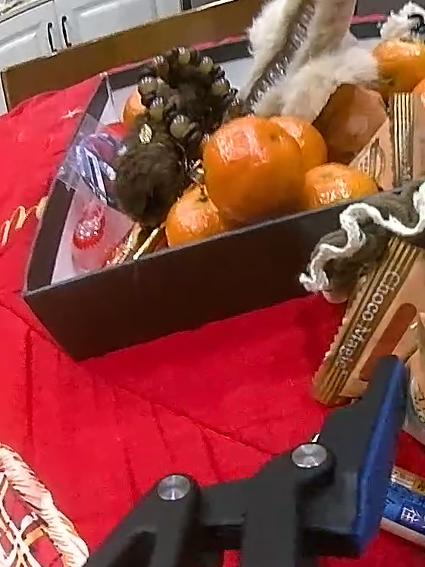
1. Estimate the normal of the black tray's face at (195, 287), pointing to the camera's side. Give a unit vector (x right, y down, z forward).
x=0.09, y=0.70, z=-0.71
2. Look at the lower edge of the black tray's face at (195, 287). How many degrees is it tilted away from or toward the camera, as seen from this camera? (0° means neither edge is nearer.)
45° away.
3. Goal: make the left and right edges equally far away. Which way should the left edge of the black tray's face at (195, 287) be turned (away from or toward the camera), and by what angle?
Turn it 5° away from the camera.
